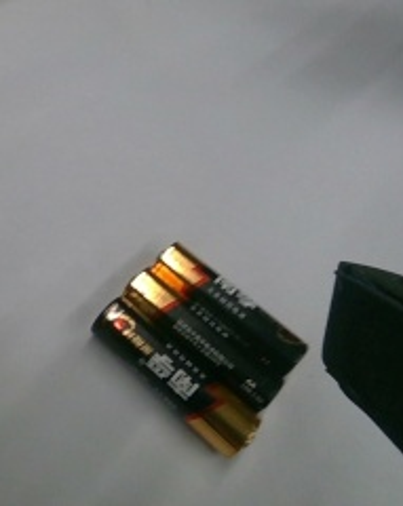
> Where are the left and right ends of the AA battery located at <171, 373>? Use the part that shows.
<102, 312> and <249, 442>
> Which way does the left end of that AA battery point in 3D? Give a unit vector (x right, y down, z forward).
(-0.78, -0.62, 0.11)
